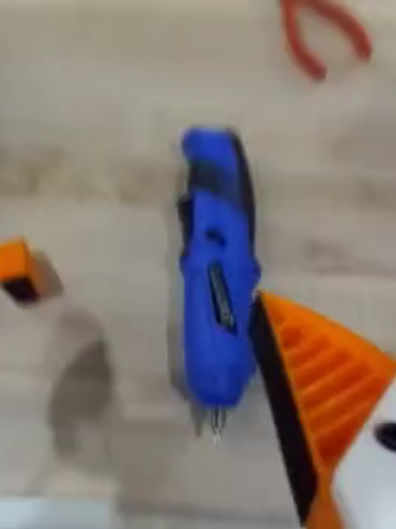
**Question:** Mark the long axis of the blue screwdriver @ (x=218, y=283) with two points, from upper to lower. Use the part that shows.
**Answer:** (x=224, y=127) and (x=212, y=439)

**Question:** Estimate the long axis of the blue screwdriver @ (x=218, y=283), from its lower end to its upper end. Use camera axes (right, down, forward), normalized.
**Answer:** x=0.05, y=-0.95, z=0.31

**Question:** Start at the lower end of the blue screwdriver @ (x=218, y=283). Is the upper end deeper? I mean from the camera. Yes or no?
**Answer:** Yes.

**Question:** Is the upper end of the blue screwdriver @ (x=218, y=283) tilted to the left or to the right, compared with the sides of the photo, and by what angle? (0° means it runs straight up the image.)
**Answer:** 2° to the right.

